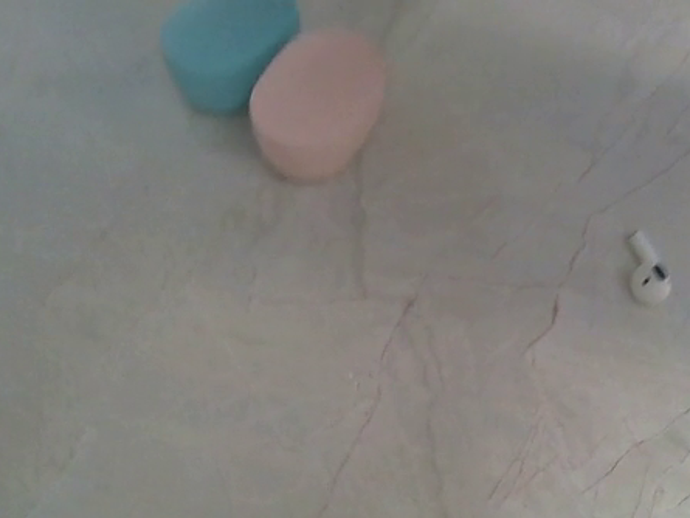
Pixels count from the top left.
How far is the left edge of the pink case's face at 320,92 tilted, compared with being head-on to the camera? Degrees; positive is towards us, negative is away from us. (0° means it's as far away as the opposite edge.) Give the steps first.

Normal (right, down, forward): x=-0.01, y=-0.49, z=-0.87
Result: -2

